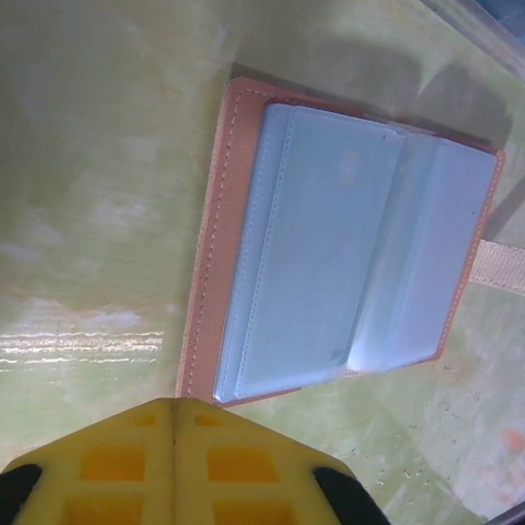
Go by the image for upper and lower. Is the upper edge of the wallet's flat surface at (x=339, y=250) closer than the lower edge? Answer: Yes
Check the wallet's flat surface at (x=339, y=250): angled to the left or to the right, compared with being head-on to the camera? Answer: Right
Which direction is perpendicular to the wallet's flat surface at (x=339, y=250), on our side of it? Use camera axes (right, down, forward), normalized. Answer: [0.61, 0.30, -0.73]
